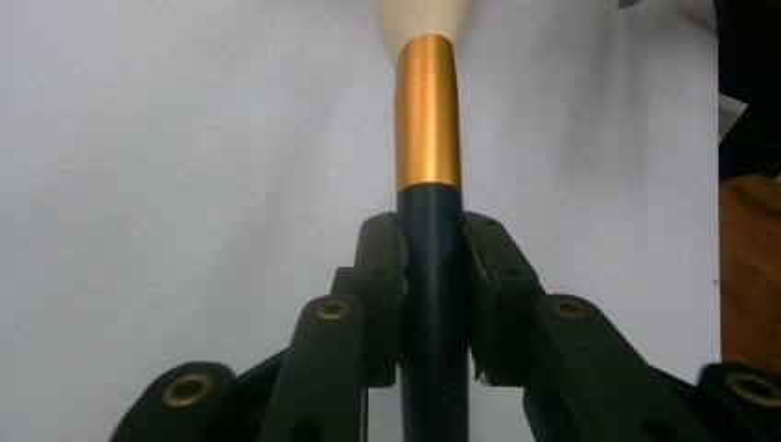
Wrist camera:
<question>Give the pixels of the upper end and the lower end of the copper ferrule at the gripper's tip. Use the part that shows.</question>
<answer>column 429, row 34 and column 428, row 189</answer>
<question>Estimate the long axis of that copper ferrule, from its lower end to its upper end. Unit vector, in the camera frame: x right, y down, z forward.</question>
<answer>x=0.04, y=-0.94, z=0.35</answer>
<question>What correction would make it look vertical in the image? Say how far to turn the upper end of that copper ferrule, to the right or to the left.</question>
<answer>0 degrees.</answer>
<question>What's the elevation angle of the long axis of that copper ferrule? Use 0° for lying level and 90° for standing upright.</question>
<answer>9 degrees.</answer>
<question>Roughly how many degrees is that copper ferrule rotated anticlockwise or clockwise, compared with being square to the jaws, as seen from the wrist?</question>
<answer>Clockwise by 3 degrees.</answer>
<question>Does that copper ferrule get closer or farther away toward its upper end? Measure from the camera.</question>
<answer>Farther away.</answer>
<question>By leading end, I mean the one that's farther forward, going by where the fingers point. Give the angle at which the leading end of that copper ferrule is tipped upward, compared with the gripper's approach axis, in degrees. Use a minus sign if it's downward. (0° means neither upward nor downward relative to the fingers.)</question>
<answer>52</answer>
